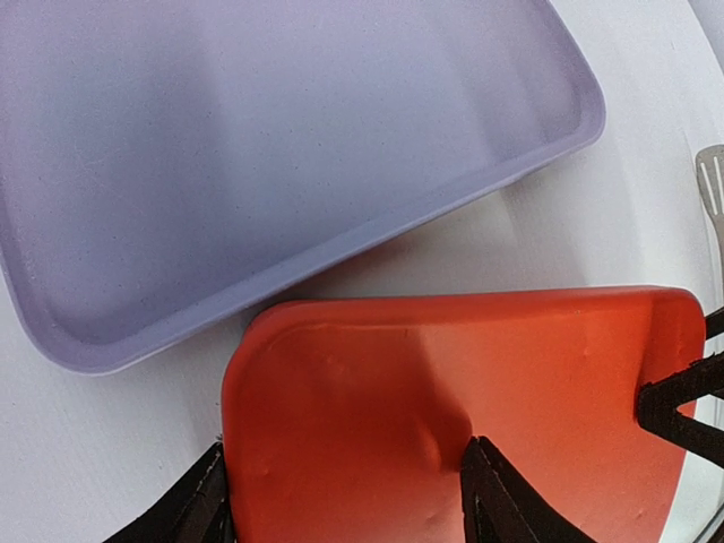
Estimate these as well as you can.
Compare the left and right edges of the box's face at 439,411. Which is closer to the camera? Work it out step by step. Normal (right, down, forward): x=0.24, y=-0.03, z=-0.97
Result: the left edge
